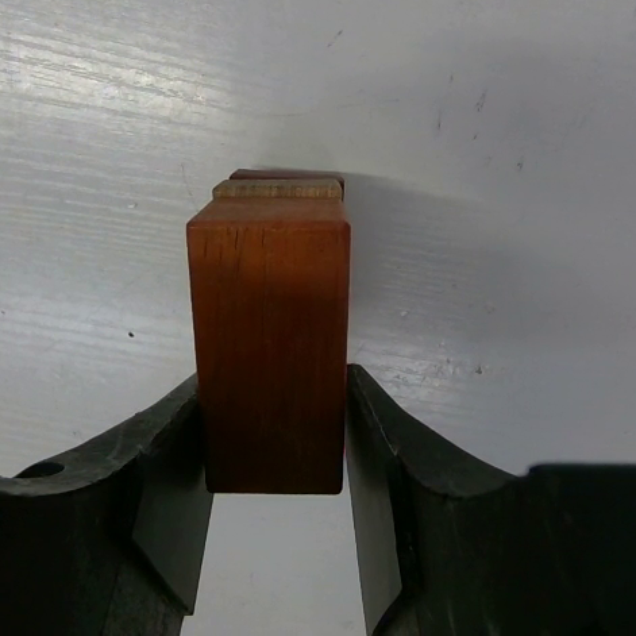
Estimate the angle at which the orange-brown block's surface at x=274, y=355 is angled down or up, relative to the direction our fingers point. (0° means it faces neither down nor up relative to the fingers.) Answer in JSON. {"direction": "up", "degrees": 30}
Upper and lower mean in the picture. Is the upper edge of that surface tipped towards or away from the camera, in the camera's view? Towards.
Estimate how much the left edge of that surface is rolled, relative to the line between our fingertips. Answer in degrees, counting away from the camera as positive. 0
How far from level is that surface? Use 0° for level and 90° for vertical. 1°.
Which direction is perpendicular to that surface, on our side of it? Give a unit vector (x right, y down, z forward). [0.01, 0.36, -0.93]
